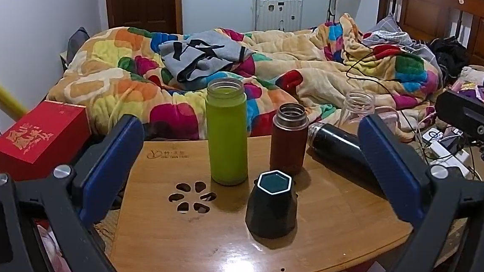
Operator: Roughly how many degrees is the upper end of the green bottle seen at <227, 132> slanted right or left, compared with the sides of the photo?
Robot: 3 degrees left
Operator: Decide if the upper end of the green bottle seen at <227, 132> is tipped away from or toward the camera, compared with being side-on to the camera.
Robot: Toward the camera
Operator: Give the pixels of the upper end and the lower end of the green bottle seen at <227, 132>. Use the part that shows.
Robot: <225, 78> and <230, 185>
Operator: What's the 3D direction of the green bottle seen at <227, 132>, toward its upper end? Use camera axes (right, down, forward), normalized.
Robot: x=-0.01, y=-0.83, z=-0.56
